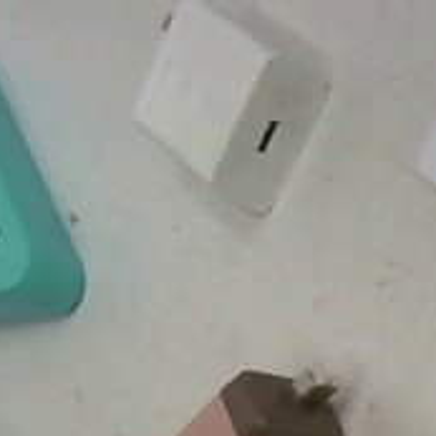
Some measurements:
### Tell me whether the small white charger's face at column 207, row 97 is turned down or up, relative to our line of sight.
Up.

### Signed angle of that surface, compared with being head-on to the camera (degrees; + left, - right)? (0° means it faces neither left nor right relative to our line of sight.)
49

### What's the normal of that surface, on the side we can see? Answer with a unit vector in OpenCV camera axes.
(-0.72, -0.23, -0.66)

